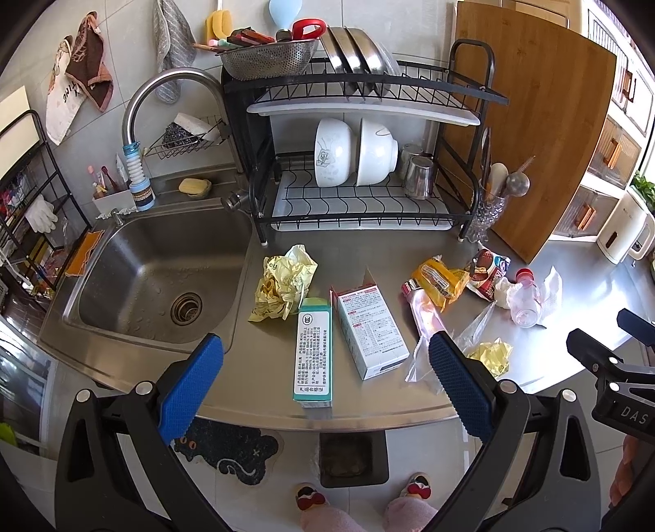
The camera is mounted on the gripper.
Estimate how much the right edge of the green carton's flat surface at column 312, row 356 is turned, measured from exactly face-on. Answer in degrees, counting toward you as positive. 7
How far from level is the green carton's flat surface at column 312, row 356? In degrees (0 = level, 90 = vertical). 2 degrees
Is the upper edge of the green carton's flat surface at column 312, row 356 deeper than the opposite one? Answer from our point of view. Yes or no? Yes
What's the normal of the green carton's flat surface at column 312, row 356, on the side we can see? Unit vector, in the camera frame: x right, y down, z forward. (-0.07, -0.61, -0.79)
